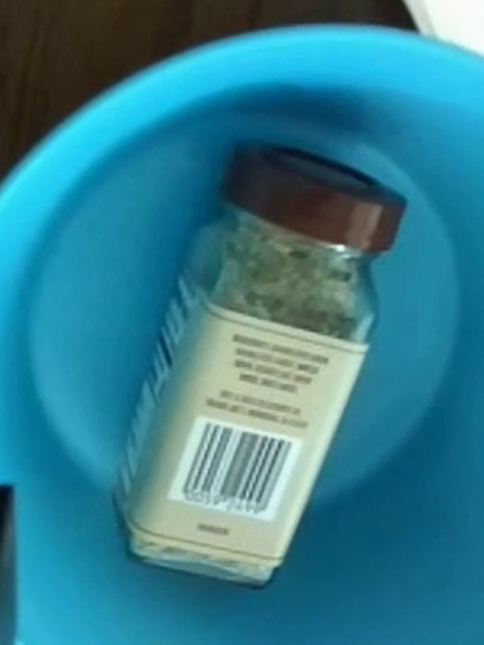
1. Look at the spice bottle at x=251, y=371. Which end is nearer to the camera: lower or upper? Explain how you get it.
Ends: upper x=319, y=162; lower x=185, y=577
Axis, lower to upper (right, down, forward): (0.29, -0.93, -0.21)
Result: the upper end
